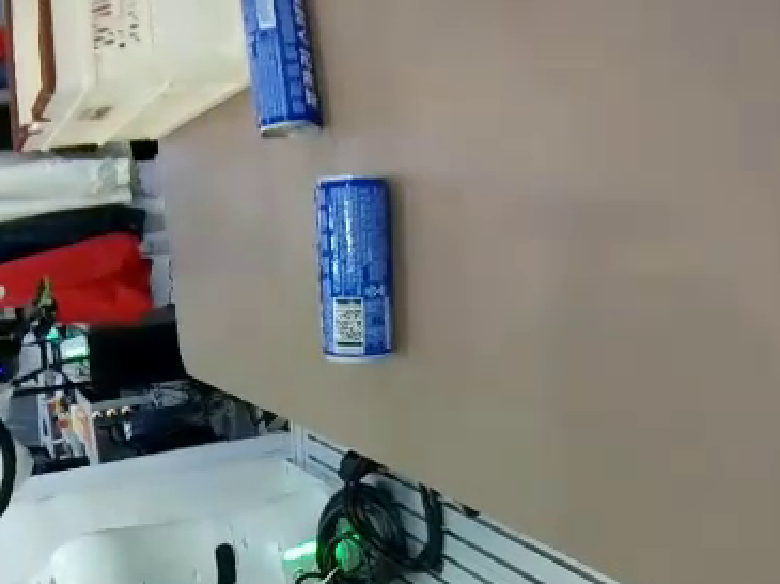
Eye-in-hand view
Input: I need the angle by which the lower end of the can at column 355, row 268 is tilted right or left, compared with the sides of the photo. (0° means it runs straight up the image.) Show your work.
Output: Ends: lower column 357, row 360; upper column 351, row 176
Result: right by 2°
